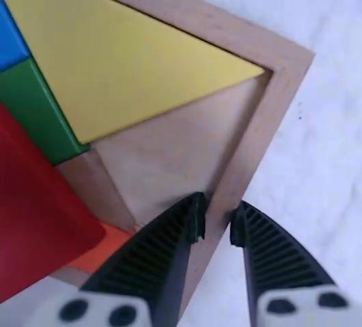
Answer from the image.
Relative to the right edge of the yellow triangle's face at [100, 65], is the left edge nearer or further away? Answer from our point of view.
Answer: Further away
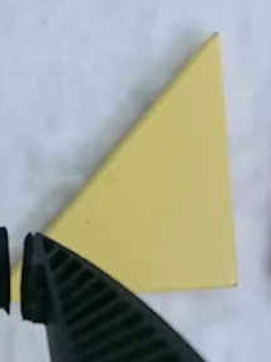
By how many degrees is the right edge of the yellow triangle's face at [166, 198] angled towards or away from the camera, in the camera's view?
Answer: 8 degrees away
